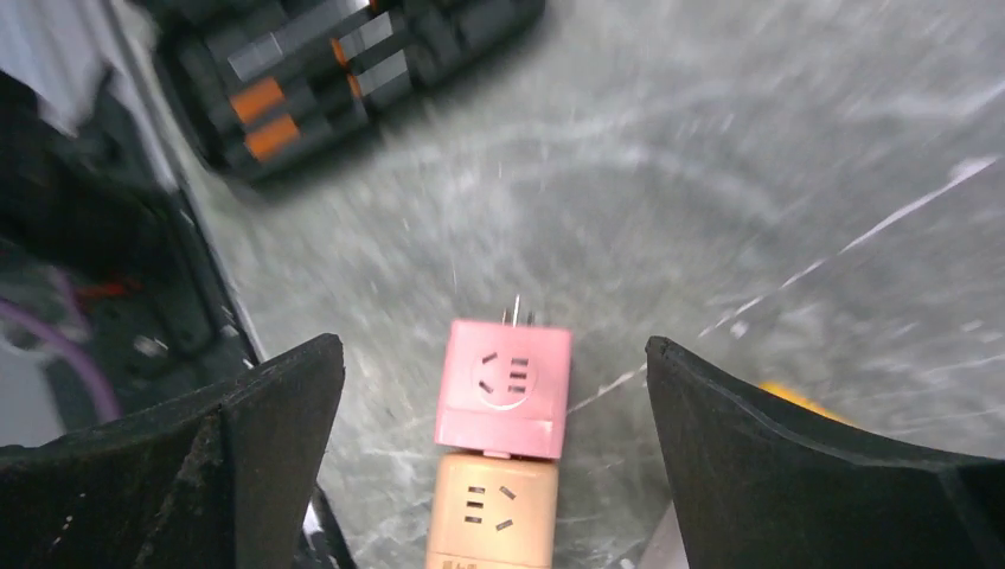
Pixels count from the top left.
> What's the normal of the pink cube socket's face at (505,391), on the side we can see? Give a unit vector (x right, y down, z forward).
x=-0.10, y=-0.34, z=-0.93
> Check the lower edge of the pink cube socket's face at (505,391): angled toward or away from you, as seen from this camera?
toward
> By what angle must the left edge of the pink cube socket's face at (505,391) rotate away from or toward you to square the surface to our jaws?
turn it 5 degrees toward me
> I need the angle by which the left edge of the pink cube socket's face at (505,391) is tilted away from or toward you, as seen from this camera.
6 degrees away
